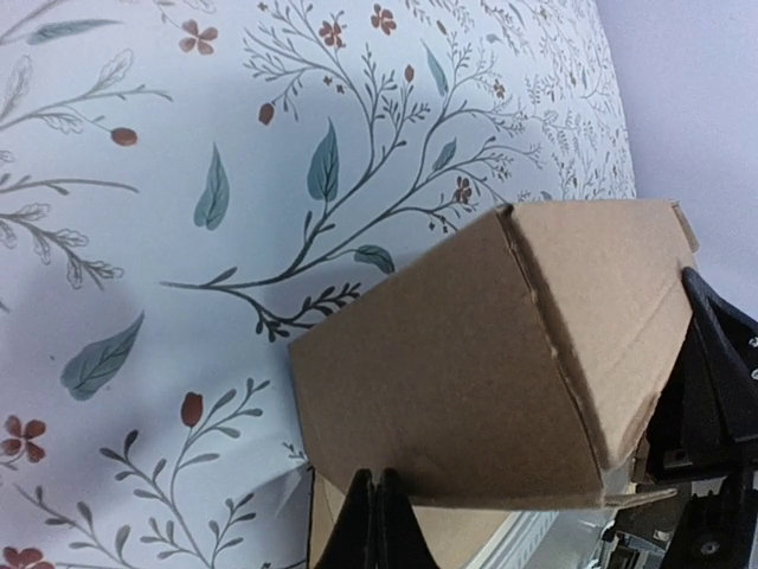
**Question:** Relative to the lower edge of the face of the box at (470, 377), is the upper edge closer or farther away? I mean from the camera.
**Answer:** Closer.

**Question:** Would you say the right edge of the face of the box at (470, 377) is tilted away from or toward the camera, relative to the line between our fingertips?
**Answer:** Toward the camera.

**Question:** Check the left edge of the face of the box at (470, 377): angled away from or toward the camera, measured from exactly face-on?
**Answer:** Away from the camera.

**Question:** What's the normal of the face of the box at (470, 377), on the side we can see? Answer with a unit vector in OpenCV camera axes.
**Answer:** (-0.77, 0.11, -0.63)

